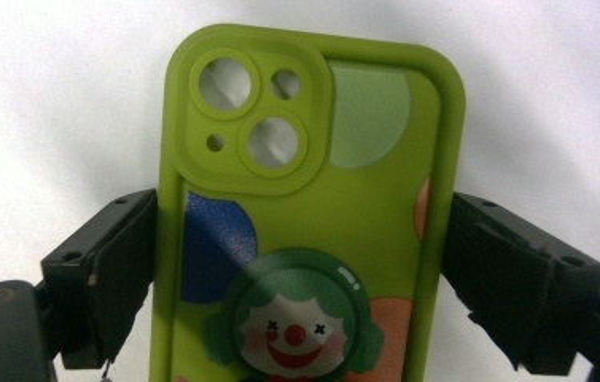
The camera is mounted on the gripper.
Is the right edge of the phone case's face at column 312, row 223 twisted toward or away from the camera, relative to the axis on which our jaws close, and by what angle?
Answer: 2 degrees away
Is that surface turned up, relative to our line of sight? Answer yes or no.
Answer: no
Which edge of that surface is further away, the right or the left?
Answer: right
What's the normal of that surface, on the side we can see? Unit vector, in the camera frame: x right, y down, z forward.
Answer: [0.15, 0.14, -0.98]
